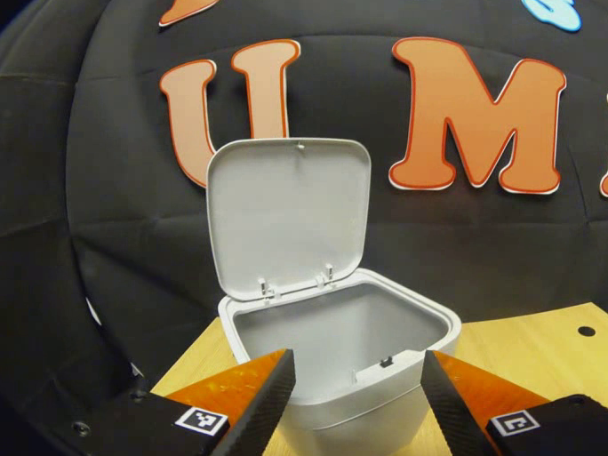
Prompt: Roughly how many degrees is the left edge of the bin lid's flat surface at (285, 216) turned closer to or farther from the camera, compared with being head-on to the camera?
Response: Closer by 23°.

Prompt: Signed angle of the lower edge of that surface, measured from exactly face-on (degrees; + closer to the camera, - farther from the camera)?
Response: -17

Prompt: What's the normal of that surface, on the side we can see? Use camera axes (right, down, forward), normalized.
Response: x=0.43, y=0.30, z=-0.85

